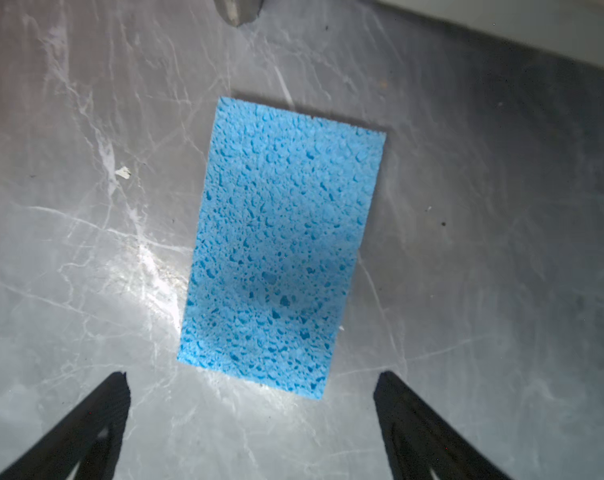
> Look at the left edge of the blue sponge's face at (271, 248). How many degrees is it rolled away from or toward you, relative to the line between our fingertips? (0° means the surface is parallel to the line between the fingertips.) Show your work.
Normal (right, down, forward): [0.09, 0.14, -0.99]
Line between the fingertips: [0.98, -0.01, 0.18]
Result: 5° away
